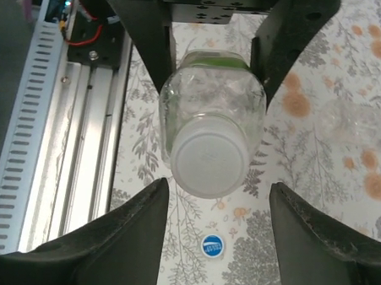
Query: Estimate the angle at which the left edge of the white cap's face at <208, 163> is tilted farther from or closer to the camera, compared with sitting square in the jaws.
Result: closer to the camera by 4 degrees
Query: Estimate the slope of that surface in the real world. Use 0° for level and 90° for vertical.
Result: 40 degrees
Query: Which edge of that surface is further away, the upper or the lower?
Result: the lower edge
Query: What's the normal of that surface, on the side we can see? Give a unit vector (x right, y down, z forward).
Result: [-0.03, 0.32, -0.95]
